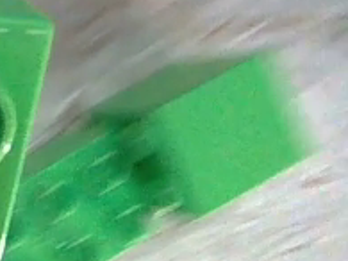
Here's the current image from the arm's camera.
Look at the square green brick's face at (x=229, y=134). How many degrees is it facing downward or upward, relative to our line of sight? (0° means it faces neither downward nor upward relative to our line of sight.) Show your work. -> Normal (right, down, forward): (0.62, 0.03, -0.78)
Result: 3° down
